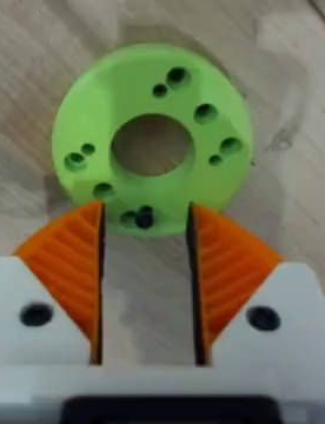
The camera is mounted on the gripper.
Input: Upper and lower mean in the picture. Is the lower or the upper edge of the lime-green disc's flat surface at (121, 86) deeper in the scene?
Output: Lower
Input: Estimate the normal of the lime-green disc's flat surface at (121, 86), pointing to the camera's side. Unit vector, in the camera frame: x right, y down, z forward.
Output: [0.06, 0.51, -0.86]
